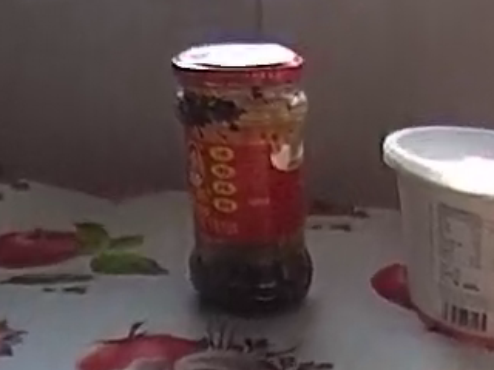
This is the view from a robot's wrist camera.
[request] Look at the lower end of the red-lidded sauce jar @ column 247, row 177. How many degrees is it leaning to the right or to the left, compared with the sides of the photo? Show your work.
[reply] Ends: lower column 256, row 312; upper column 233, row 43
Result: to the right by 5°
